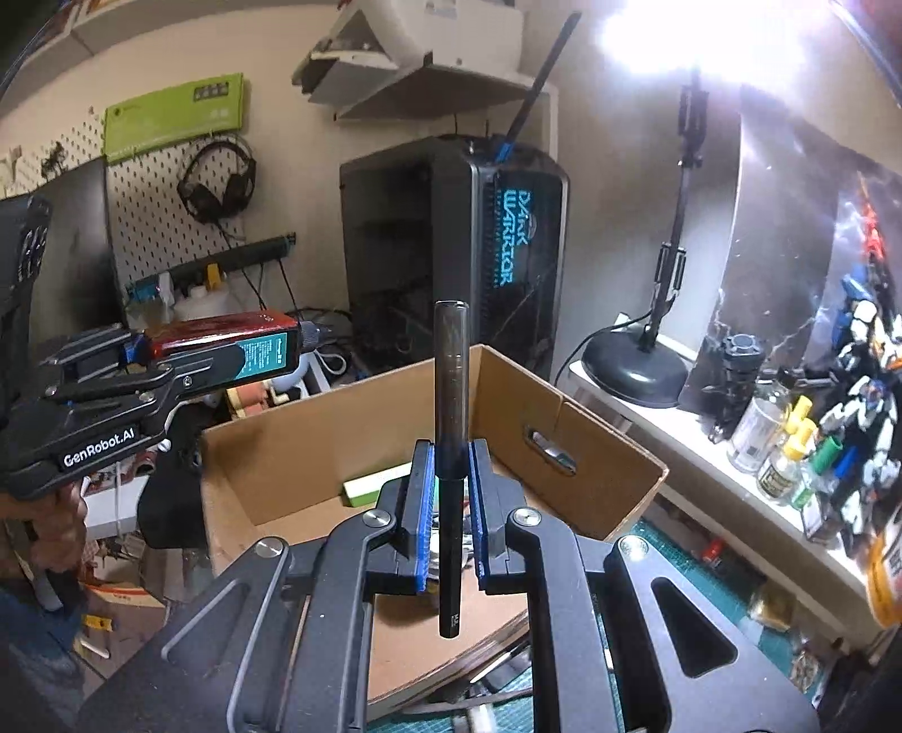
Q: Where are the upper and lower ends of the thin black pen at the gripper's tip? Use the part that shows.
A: (451, 300) and (451, 638)
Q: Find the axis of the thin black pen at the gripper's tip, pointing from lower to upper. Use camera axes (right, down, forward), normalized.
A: (0.00, -1.00, -0.04)
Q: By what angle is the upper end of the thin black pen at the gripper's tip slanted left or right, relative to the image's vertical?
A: 0 degrees
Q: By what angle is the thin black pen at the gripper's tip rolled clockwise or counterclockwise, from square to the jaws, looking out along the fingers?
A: 0 degrees
